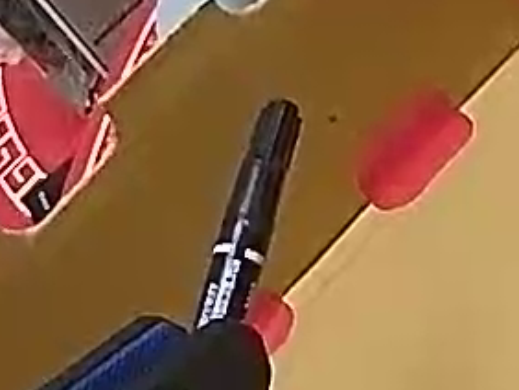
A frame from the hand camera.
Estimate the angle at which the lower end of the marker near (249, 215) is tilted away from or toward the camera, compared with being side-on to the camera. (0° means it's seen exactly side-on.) 24 deg toward the camera
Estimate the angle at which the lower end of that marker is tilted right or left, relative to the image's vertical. 17 deg left
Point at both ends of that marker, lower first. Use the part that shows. (215, 332) and (286, 99)
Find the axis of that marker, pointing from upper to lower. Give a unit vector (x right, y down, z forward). [-0.27, 0.87, -0.42]
